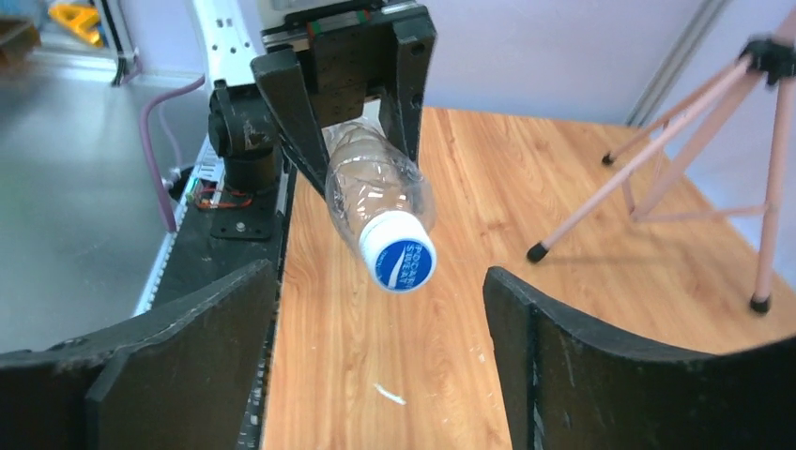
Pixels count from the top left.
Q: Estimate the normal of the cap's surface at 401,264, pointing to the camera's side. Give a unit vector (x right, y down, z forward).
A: x=0.25, y=0.38, z=-0.89
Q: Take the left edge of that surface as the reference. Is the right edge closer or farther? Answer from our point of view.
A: Farther.
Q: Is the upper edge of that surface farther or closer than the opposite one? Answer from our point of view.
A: Closer.
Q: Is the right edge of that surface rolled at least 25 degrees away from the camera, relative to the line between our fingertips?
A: Nope.
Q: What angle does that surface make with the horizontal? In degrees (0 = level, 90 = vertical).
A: 67 degrees.
